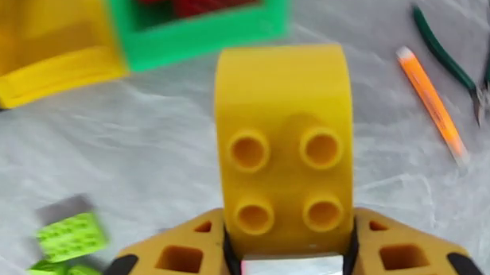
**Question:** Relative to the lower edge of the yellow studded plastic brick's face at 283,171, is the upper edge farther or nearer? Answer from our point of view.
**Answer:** nearer

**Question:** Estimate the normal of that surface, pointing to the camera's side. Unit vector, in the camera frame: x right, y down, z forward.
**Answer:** x=-0.10, y=0.26, z=-0.96

